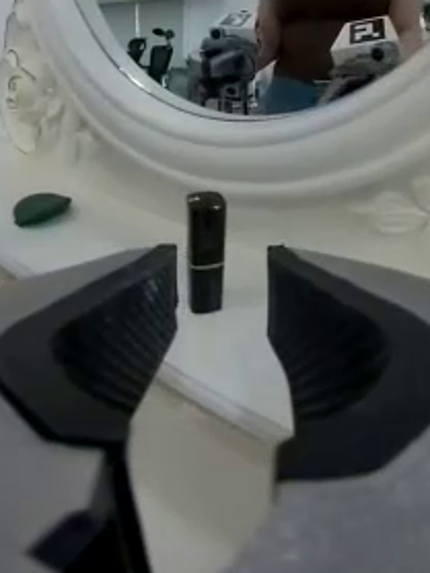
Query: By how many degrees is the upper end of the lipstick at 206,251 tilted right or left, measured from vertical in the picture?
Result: 0°
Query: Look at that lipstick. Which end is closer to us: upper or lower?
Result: the upper end
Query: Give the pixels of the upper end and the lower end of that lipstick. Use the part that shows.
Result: 206,192 and 206,314
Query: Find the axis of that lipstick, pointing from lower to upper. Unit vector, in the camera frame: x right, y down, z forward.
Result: (0.01, -0.77, -0.64)
